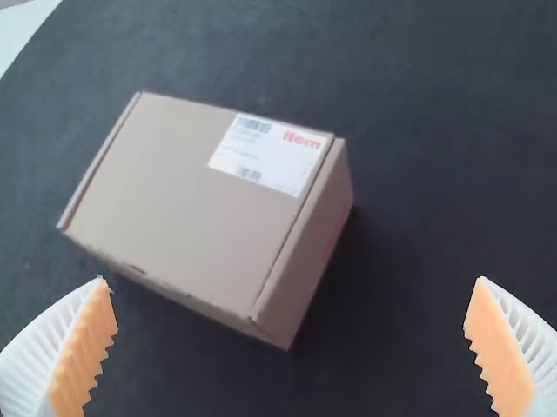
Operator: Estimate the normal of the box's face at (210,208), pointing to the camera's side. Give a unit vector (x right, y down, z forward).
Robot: [-0.22, -0.46, -0.86]
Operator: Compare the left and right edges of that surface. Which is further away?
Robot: The left edge.
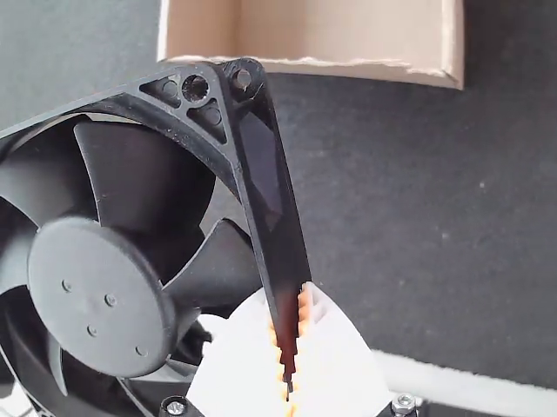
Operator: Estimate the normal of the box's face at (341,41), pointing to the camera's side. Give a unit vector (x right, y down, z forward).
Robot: [-0.42, 0.15, -0.89]
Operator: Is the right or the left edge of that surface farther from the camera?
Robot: The left edge.
